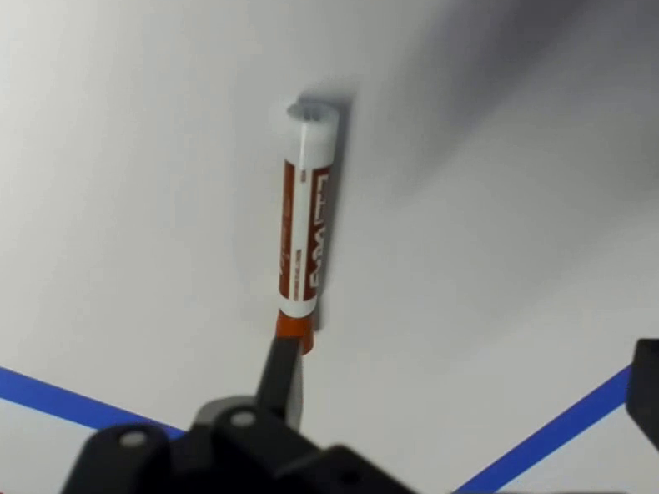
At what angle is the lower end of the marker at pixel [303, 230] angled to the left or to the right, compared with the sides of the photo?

5 degrees left.

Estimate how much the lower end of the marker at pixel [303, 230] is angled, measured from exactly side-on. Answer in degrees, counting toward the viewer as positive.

-38

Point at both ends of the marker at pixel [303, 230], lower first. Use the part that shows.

[293, 352] and [313, 102]

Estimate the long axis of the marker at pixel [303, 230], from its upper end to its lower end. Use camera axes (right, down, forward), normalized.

x=-0.09, y=0.79, z=0.61

